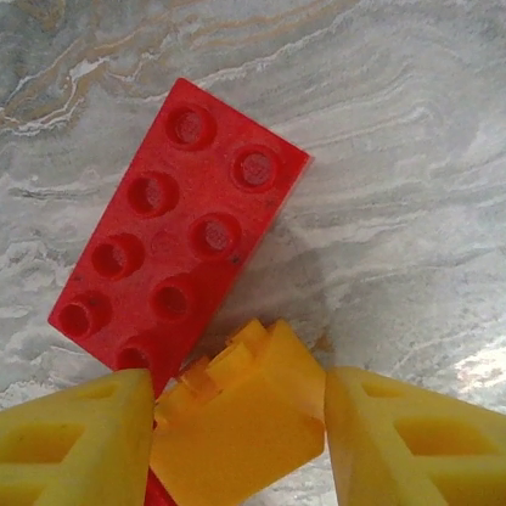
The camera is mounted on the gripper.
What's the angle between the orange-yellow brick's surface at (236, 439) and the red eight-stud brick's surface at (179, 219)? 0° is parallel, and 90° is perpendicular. 12 deg.
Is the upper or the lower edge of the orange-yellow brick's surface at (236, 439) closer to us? Upper.
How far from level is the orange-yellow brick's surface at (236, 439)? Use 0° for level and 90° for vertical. 12 deg.
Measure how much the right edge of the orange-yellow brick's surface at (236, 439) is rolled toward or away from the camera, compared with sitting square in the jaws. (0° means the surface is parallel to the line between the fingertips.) 4 deg toward.
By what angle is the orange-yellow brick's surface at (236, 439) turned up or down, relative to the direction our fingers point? 11 deg up.
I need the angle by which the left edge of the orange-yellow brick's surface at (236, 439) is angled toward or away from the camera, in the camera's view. 5 deg away.
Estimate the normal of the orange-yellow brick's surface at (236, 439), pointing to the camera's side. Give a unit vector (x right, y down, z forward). (-0.04, 0.33, -0.94)
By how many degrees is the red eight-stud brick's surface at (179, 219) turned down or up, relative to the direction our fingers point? 20 deg up.
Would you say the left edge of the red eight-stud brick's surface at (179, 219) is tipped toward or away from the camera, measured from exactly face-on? Away.
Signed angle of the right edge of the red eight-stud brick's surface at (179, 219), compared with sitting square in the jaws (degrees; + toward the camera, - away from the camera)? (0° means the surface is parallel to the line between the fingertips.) 11
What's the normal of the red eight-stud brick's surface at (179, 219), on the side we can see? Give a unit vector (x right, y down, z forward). (-0.16, 0.17, -0.97)
